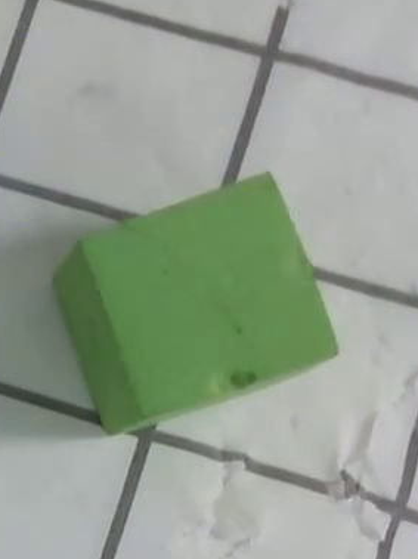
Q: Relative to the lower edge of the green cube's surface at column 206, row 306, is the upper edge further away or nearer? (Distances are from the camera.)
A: Further away
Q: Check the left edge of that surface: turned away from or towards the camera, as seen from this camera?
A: Towards
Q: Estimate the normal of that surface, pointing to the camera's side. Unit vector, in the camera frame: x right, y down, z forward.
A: [0.23, -0.22, -0.95]
